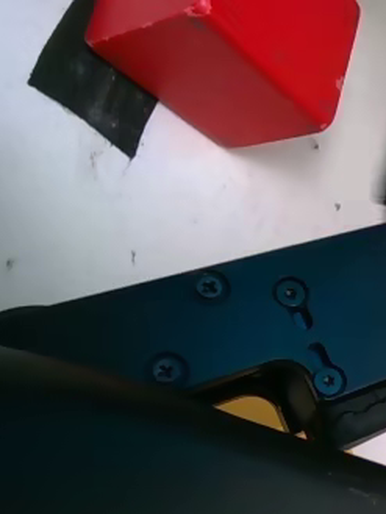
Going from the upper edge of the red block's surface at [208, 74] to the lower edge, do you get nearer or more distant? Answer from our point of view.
More distant.
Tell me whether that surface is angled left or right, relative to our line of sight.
Left.
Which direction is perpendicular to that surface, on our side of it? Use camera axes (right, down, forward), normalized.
x=-0.28, y=0.91, z=-0.29
